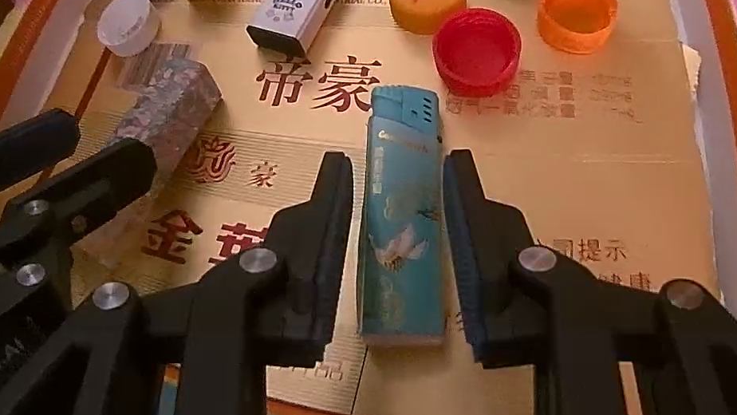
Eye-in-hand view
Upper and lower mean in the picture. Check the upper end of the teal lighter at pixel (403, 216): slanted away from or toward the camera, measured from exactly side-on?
away
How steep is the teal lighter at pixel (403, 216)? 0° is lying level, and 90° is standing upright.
6°
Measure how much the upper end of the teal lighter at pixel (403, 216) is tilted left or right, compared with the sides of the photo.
right by 1°
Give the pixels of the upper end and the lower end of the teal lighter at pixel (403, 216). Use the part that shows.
(406, 85) and (400, 345)
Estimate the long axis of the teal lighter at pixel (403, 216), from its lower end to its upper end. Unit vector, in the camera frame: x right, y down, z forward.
(0.06, -0.93, 0.36)
